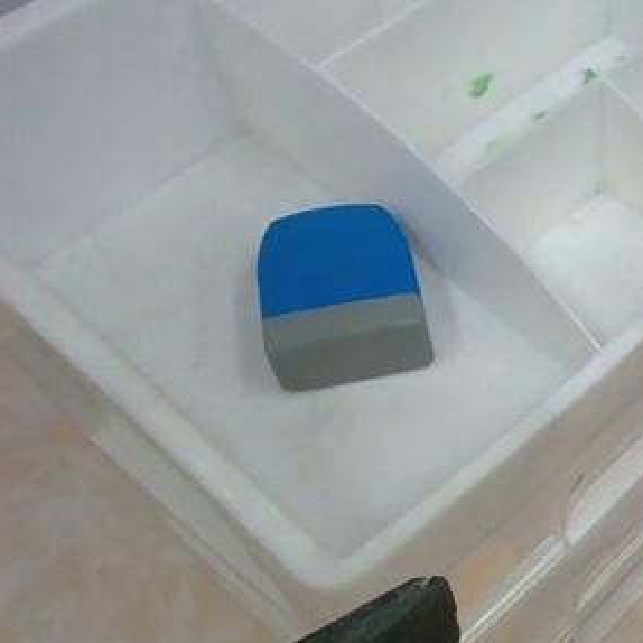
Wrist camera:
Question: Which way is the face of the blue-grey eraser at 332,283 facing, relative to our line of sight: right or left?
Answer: left

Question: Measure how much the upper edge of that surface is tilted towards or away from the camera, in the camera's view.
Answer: 41 deg away

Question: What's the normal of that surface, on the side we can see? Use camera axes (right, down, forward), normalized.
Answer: [-0.19, -0.61, -0.77]

